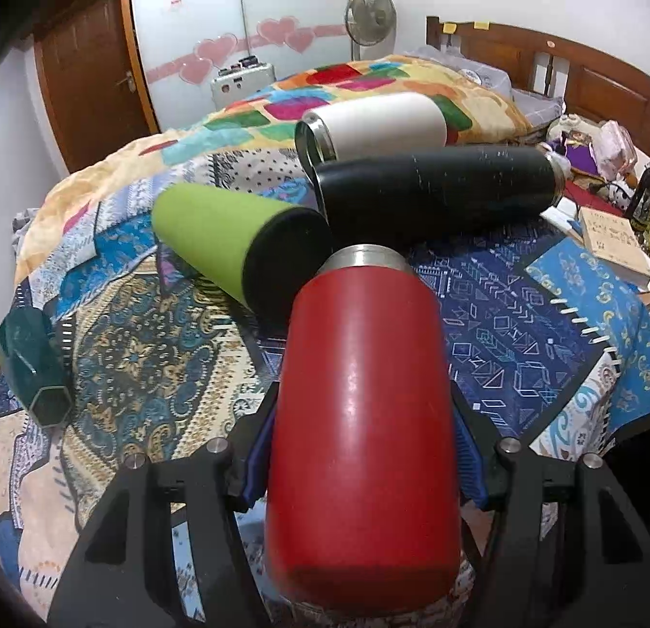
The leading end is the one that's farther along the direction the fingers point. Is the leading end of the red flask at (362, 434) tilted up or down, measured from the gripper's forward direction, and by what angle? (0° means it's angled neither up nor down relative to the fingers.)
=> Up by 38 degrees.
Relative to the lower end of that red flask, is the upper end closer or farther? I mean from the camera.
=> Farther.
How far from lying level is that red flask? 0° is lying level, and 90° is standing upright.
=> 1 degree.
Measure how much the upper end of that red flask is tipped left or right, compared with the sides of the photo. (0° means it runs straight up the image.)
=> 0 degrees.
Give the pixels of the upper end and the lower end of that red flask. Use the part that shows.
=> (362, 245) and (363, 616)
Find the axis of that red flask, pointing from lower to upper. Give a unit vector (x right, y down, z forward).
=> [0.07, -0.81, 0.59]
